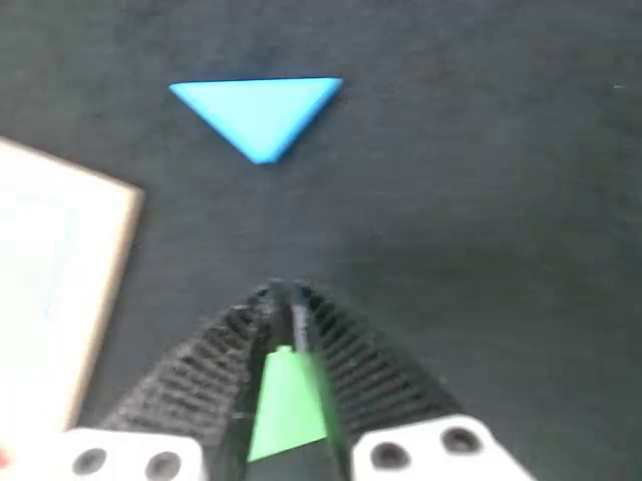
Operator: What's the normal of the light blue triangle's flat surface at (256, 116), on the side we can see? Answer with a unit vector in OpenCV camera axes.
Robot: (0.08, 0.16, -0.98)
